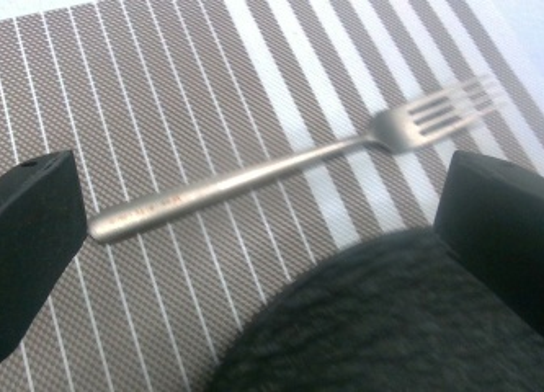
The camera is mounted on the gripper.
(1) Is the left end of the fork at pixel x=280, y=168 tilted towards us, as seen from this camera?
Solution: Yes.
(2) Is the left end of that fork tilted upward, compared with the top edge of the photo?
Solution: No.
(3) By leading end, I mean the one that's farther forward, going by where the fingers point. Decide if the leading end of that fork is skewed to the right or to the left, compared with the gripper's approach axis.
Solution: Right.
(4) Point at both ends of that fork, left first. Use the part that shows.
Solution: x=88, y=232 and x=505, y=93
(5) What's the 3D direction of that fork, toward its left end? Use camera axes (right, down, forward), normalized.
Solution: [-0.91, 0.32, -0.28]
